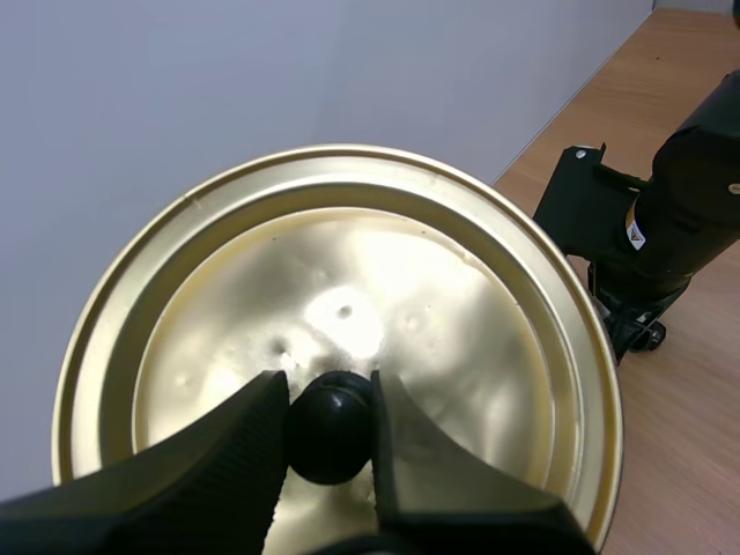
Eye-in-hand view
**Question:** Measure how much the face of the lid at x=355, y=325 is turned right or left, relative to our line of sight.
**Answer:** 4 degrees left

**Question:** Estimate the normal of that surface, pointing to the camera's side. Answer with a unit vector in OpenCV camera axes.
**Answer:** (-0.04, -0.15, -0.99)

